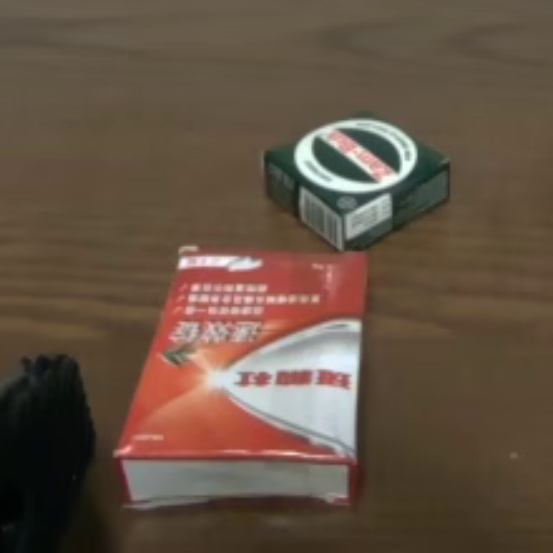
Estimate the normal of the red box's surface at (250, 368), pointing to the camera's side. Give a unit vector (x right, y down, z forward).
(-0.10, -0.69, -0.71)

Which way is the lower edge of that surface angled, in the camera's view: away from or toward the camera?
toward

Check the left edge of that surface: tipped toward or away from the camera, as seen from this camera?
away

